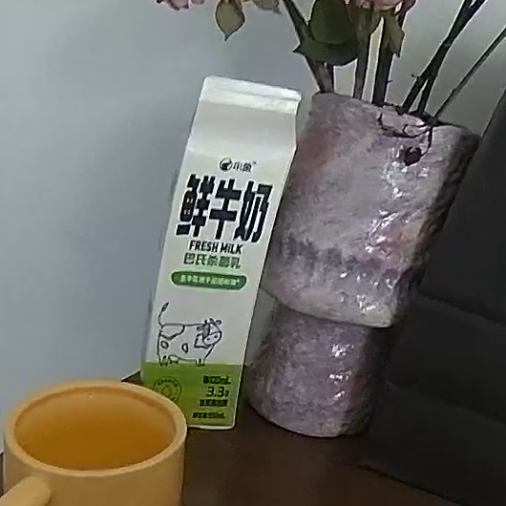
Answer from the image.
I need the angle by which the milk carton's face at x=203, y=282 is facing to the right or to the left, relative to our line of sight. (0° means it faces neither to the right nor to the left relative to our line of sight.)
5° right.
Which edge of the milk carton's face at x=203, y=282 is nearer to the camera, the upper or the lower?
Upper.
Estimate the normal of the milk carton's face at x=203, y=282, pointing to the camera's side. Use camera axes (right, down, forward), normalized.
(0.14, 0.24, -0.96)
